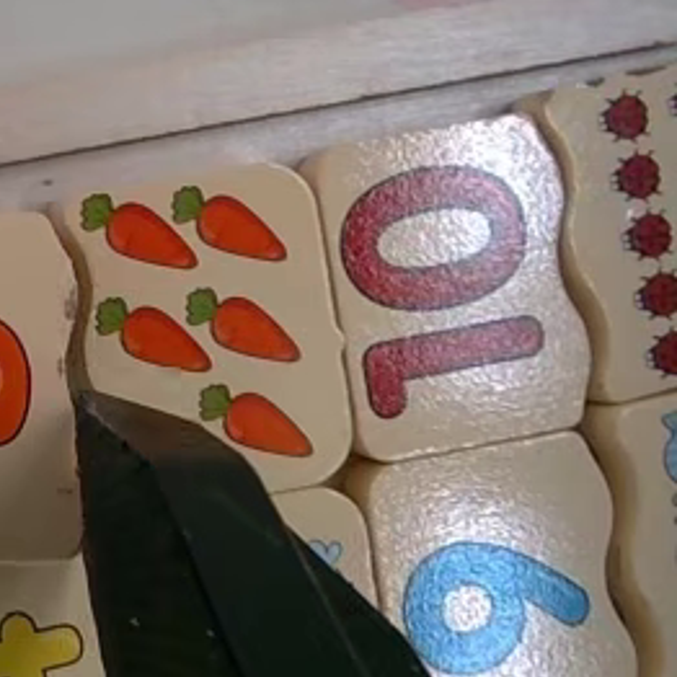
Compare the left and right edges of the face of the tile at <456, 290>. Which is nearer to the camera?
The left edge.
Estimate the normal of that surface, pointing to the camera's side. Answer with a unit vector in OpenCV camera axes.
[0.46, 0.03, -0.89]
